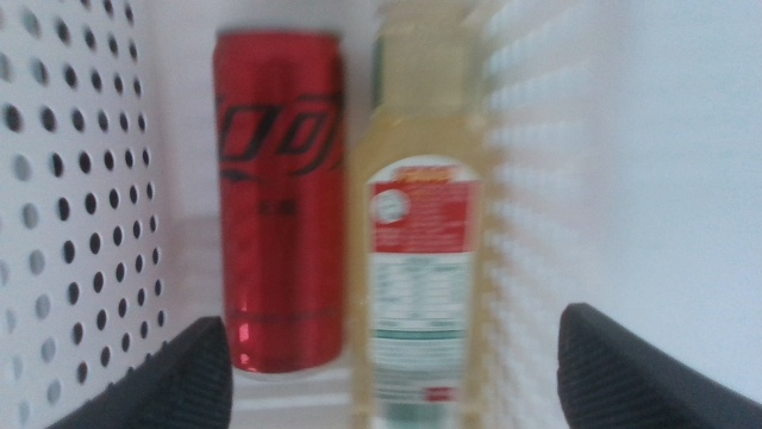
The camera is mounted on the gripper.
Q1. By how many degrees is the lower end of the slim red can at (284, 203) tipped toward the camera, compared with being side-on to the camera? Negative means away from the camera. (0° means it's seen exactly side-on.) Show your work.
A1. Ends: lower (288, 372); upper (279, 31)
Axis, upper to lower (right, down, forward): (0.00, 0.99, 0.14)
Result: -7

